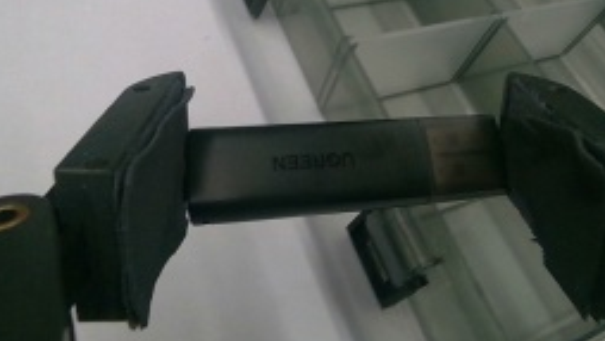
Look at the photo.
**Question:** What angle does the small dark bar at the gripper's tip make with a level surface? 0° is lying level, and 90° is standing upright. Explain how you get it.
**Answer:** Ends: right (504, 154); left (188, 180)
Axis, left to right (right, down, forward): x=1.00, y=-0.08, z=0.03
Up: x=0.21, y=-0.43, z=-0.88
Result: 12°.

